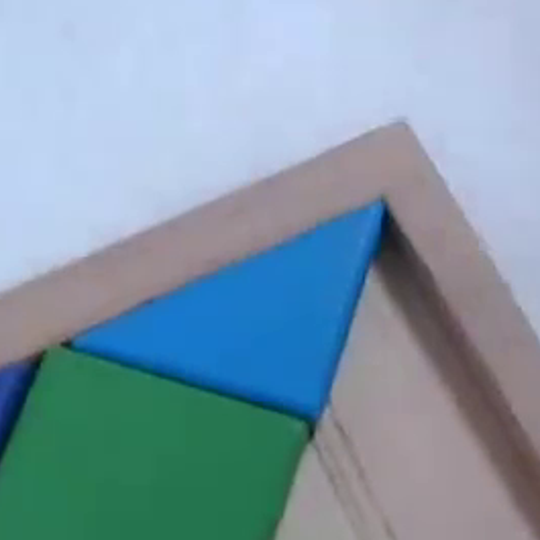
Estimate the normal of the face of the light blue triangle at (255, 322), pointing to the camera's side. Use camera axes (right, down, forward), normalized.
x=-0.07, y=-0.44, z=-0.90
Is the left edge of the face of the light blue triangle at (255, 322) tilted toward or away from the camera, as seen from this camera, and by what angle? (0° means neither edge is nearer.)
5 deg away
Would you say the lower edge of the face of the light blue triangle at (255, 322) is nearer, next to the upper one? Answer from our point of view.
yep
